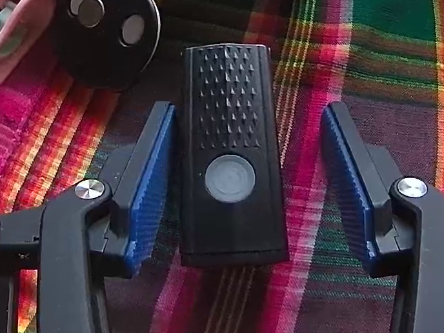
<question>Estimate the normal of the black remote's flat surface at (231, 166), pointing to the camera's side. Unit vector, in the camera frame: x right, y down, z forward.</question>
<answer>(-0.07, -0.27, -0.96)</answer>
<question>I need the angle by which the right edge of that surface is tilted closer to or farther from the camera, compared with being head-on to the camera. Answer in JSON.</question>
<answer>{"direction": "closer", "degrees": 3}</answer>
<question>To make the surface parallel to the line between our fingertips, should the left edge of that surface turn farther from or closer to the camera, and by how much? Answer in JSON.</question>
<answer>{"turn": "closer", "degrees": 2}</answer>
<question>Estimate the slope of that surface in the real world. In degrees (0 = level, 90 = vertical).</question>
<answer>1 degree</answer>
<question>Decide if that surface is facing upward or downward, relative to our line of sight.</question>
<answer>up</answer>
